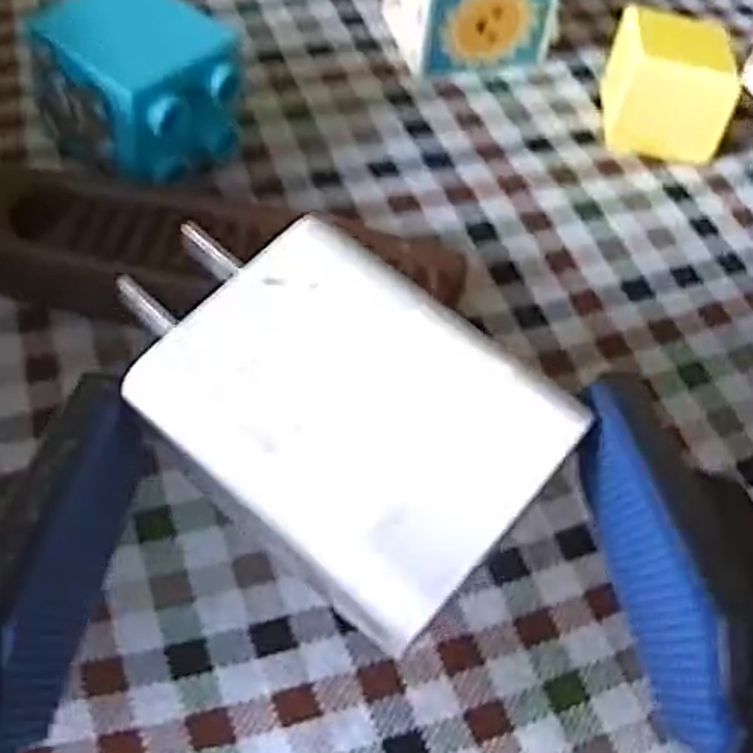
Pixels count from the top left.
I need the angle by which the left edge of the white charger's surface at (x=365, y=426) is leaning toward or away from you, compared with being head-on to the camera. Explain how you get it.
Normal (right, down, forward): [0.00, -0.39, -0.92]
Result: away from me by 1 degree

